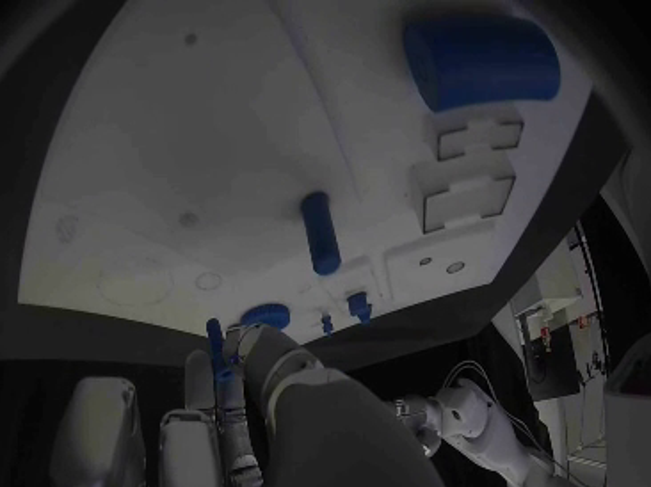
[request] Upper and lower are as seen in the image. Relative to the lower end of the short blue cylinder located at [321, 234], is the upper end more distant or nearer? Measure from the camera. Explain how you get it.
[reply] Ends: upper [311, 193]; lower [329, 274]
Axis, lower to upper (right, down, forward): [-0.22, -0.86, 0.46]
Result: More distant
